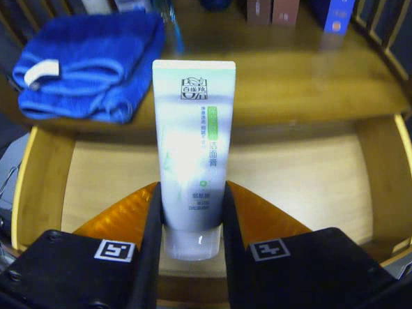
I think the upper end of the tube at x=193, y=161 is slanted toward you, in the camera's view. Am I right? yep
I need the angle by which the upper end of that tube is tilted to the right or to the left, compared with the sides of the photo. 2 degrees right
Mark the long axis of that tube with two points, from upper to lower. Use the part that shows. x=197, y=60 and x=189, y=260
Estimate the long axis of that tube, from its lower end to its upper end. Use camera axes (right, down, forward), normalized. x=0.05, y=-0.91, z=-0.41
